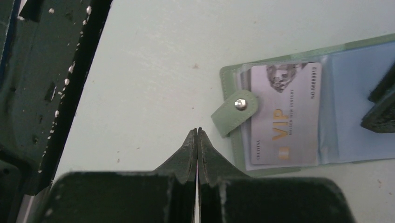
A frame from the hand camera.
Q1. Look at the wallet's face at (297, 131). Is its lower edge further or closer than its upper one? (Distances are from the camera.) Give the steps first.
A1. Normal (right, down, forward): [-0.01, 0.23, -0.97]
Result: further

